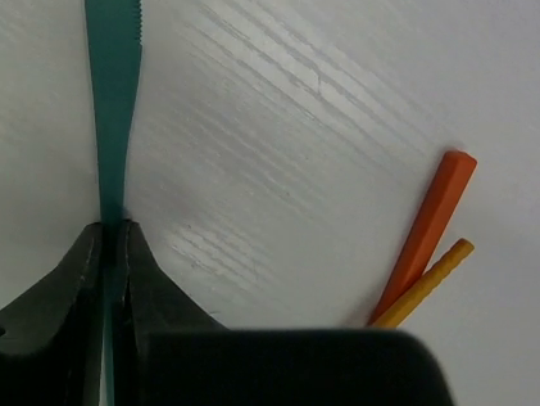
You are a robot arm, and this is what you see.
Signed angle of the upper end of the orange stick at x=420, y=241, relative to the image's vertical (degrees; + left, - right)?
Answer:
-27
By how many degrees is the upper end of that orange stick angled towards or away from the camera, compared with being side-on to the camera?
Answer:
Towards the camera by 19 degrees
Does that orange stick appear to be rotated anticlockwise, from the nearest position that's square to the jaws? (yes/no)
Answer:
No
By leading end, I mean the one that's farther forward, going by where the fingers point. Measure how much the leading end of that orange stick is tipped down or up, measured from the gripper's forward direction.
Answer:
Up by 62 degrees
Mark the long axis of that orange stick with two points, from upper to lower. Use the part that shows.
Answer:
x=464, y=152 and x=377, y=326
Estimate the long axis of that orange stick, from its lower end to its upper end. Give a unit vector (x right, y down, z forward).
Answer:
[0.32, -0.88, -0.36]
